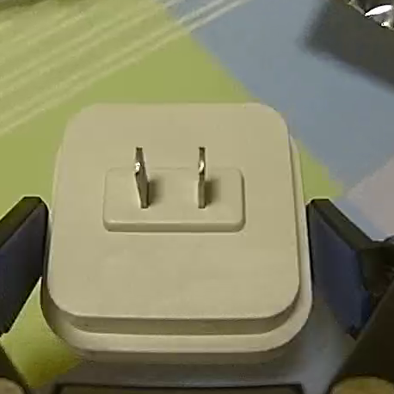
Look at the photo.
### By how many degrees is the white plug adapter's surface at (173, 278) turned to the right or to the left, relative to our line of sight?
4° left.

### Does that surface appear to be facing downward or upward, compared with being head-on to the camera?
Up.

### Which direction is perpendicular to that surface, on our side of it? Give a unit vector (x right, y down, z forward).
[-0.04, -0.46, -0.89]

